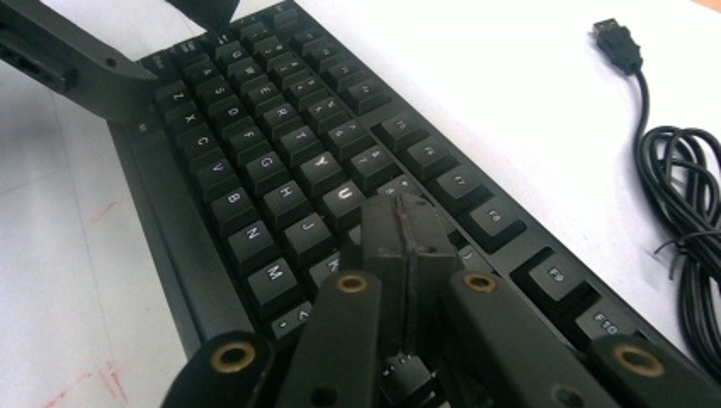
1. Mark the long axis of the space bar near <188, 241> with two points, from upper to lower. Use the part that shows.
<145, 136> and <229, 343>
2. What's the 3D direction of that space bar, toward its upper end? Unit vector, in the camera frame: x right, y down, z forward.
x=-0.53, y=-0.69, z=0.49
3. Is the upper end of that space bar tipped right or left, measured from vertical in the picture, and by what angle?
Left by 22 deg.
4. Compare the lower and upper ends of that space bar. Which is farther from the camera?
Upper.
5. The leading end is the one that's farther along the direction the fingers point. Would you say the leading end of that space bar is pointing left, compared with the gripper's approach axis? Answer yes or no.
Yes.
